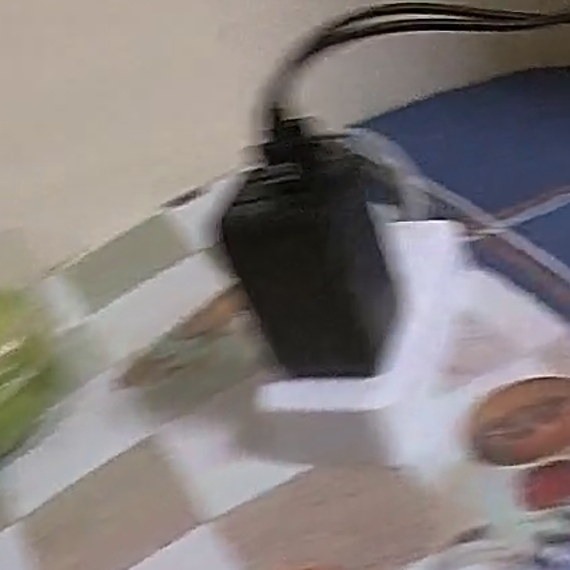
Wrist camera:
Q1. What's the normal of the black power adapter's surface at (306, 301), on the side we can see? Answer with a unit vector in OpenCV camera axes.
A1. [-0.23, 0.61, -0.76]

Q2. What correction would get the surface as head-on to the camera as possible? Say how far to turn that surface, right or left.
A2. Turn it right by 16°.

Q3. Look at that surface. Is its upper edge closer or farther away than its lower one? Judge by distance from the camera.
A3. Closer.

